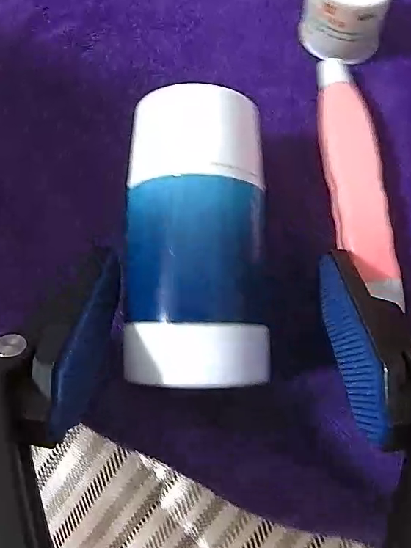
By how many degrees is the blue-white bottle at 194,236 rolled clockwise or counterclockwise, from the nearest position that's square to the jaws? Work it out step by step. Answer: Ends: upper 200,84; lower 190,387
Axis, lower to upper (right, down, forward): (0.02, -0.99, 0.16)
Fingers: (0.03, -0.52, 0.85)
Result: 1° clockwise
